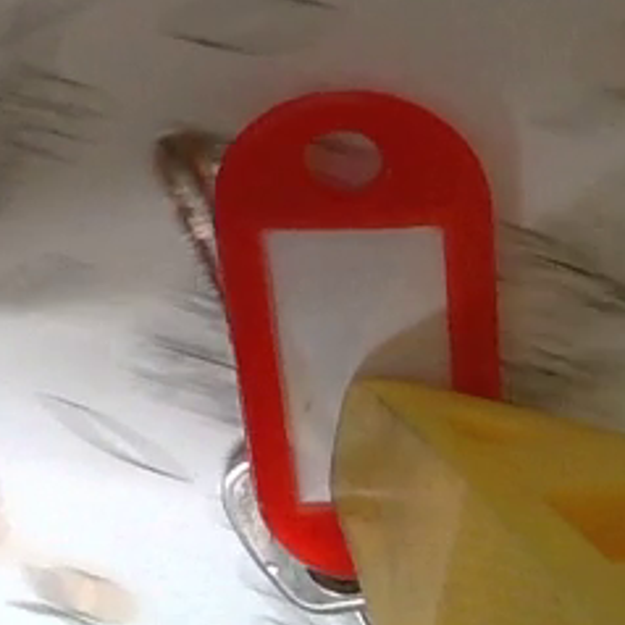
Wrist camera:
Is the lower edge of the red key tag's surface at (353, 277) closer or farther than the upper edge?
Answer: farther
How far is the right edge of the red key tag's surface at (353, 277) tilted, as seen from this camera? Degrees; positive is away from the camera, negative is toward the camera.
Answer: -1
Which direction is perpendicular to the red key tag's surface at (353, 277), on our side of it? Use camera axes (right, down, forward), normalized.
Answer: (-0.05, 0.56, -0.83)
